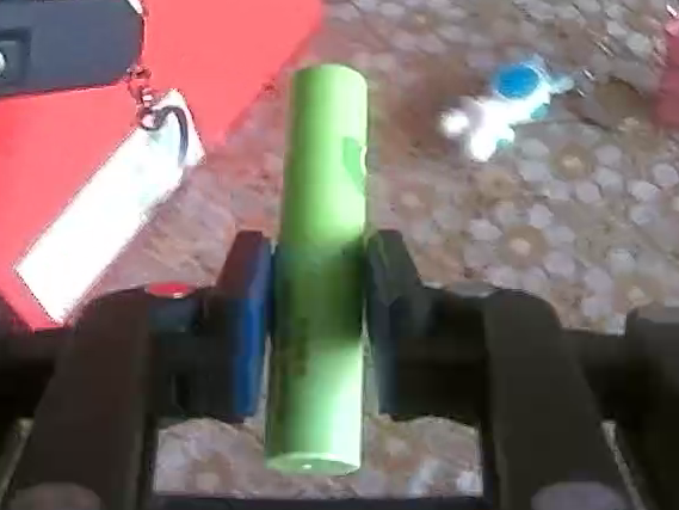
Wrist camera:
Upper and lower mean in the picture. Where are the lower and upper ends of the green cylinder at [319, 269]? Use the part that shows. [303, 472] and [335, 64]
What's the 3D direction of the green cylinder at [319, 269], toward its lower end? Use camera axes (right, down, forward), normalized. (-0.06, 0.90, -0.43)
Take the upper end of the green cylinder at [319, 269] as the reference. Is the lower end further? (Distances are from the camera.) no
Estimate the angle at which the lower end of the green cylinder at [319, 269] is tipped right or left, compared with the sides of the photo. 4° left
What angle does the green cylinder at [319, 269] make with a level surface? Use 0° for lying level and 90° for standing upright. 5°
